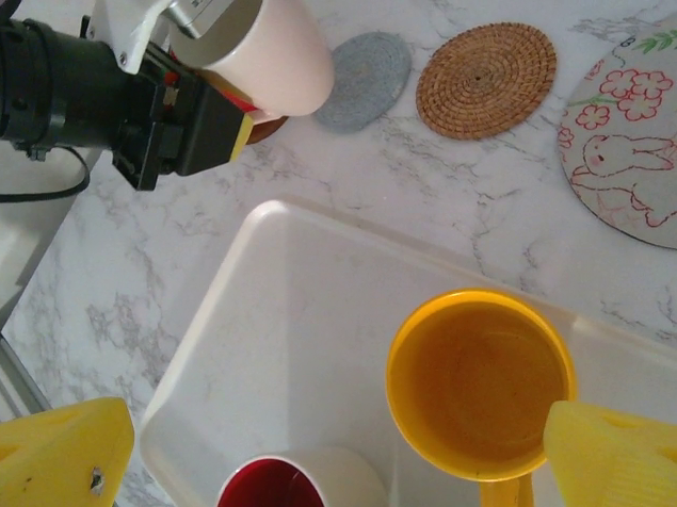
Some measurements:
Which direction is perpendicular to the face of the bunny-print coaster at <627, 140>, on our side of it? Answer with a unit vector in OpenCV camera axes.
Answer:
x=-0.46, y=-0.31, z=-0.83
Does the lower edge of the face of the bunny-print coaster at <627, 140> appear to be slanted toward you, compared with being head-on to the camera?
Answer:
yes
